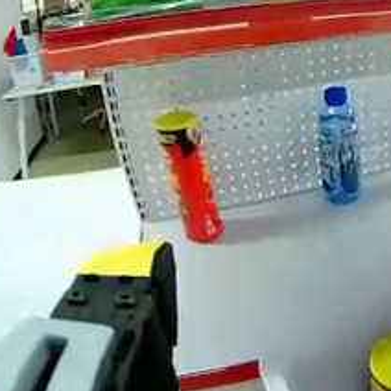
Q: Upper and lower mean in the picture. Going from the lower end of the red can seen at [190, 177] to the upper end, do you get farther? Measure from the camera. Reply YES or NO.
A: NO
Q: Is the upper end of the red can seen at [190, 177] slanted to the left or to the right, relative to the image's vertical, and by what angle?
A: left by 15 degrees
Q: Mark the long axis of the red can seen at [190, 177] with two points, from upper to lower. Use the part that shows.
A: [174, 110] and [210, 242]
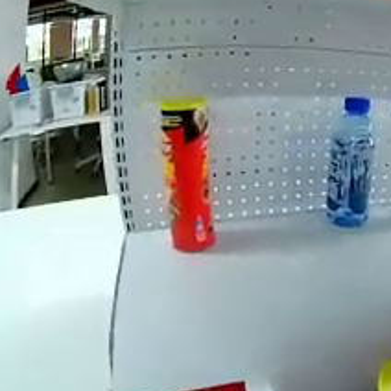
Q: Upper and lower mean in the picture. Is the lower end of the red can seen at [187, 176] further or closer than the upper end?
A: further
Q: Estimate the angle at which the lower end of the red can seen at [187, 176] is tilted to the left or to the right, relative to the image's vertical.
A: right by 4 degrees
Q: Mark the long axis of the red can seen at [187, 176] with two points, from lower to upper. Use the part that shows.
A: [196, 251] and [184, 100]
